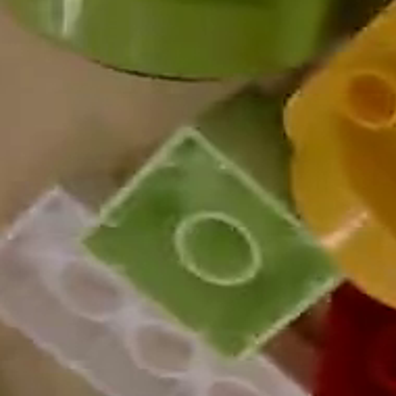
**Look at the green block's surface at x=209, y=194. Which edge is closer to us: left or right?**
Right.

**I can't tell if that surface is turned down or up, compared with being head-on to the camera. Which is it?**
Down.

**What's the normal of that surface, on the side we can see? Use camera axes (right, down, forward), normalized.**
x=-0.50, y=0.44, z=-0.75

